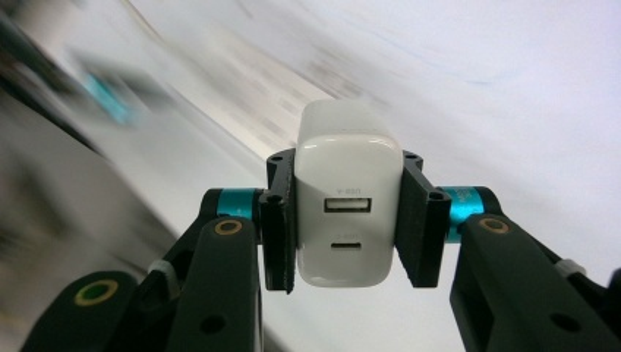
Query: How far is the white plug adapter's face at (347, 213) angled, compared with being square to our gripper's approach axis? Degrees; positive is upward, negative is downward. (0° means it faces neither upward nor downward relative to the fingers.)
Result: -1
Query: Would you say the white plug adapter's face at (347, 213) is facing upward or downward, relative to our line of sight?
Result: Down.
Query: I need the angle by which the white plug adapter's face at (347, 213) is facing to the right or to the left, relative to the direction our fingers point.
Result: 1° left.
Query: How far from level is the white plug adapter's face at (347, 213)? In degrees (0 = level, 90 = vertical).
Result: 32°.
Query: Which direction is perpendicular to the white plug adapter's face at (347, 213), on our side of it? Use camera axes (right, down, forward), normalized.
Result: x=-0.02, y=0.32, z=-0.95
